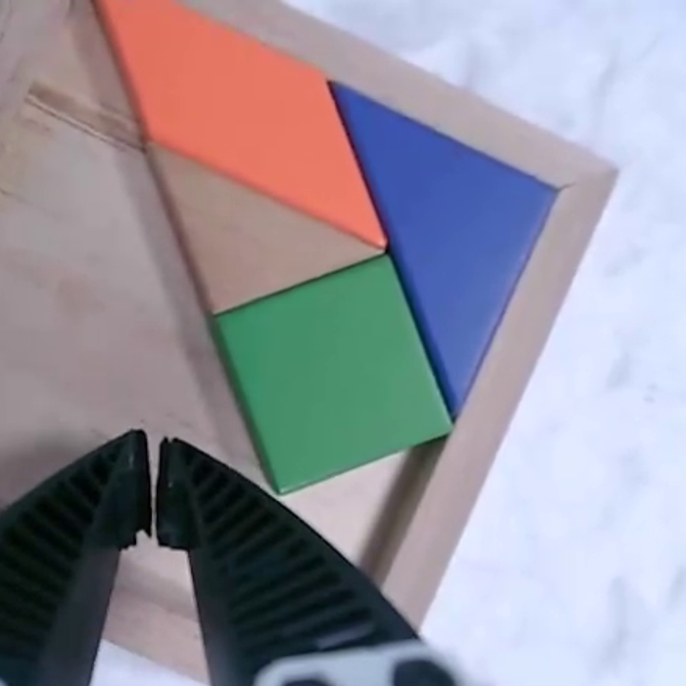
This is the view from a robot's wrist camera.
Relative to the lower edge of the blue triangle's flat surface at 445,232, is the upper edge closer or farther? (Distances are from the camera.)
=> farther
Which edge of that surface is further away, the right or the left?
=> right
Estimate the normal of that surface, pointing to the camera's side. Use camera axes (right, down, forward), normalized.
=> x=0.27, y=-0.10, z=-0.96
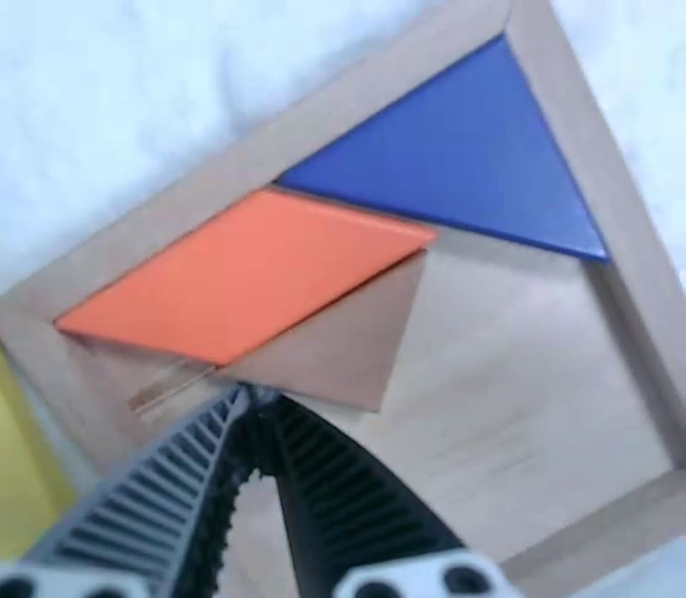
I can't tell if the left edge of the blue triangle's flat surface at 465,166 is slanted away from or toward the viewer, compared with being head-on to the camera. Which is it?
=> toward
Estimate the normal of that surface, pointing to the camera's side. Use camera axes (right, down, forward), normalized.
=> x=0.11, y=0.25, z=-0.96
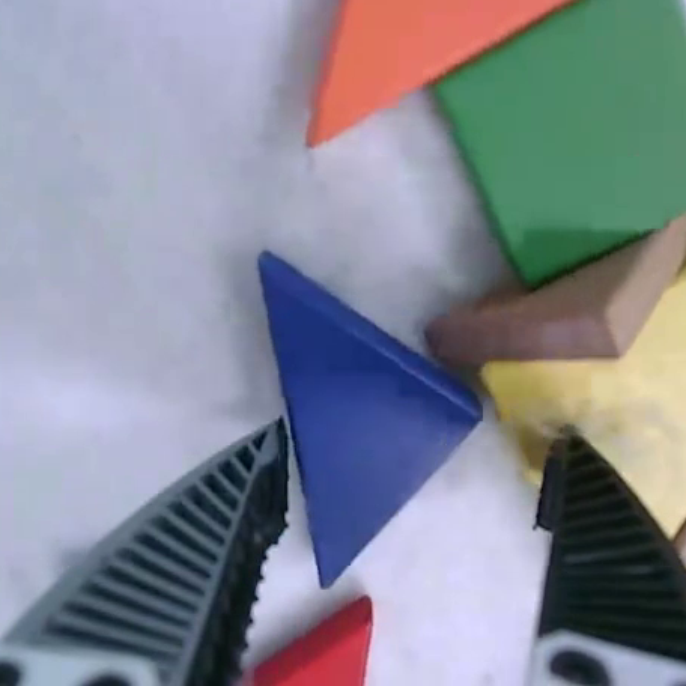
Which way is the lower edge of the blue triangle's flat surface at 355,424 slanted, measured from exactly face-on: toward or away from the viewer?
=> away
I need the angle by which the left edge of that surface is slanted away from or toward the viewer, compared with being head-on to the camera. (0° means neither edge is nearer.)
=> 6 degrees toward
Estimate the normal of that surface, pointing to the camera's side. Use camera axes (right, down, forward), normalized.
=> x=0.08, y=0.43, z=-0.90
